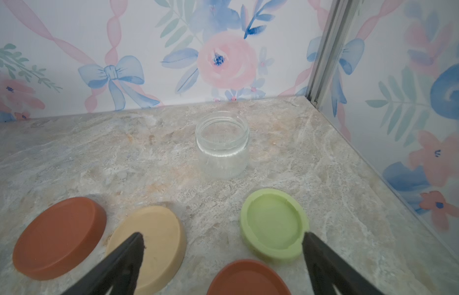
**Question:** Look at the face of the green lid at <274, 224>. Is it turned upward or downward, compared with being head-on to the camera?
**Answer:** Upward

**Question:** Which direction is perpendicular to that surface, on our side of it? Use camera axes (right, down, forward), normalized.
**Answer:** (-0.01, -0.67, -0.74)

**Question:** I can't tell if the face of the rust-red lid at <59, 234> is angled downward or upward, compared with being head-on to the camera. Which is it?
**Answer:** Upward

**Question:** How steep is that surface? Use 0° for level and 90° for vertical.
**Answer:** 8°

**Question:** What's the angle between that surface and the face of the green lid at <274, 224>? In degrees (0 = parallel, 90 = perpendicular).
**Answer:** 2°

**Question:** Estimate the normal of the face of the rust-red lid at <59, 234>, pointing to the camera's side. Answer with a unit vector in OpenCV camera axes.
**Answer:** (0.01, -0.64, -0.77)

